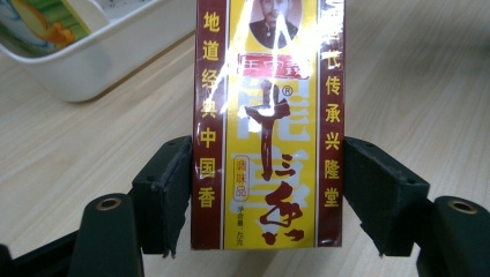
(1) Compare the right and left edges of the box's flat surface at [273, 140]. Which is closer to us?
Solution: left
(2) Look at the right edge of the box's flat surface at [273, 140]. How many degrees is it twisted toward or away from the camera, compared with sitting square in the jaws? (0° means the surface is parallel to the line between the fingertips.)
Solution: away by 5°
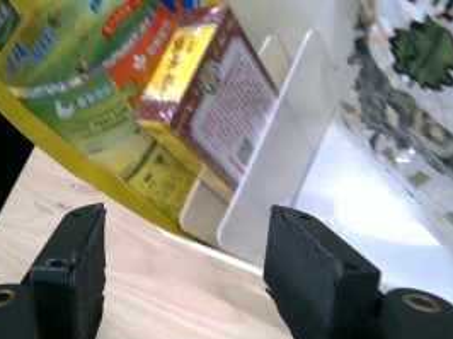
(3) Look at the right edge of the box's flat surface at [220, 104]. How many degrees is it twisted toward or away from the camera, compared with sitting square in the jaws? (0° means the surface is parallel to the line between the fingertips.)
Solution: away by 42°
